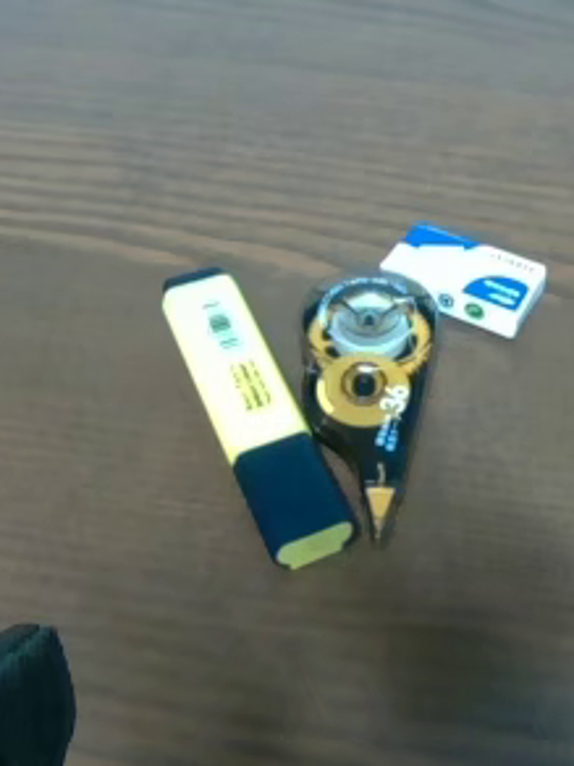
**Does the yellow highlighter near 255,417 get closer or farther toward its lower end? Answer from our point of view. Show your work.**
Ends: lower 317,561; upper 191,270
Axis, upper to lower (right, down, forward): [0.33, 0.71, -0.62]
Result: closer

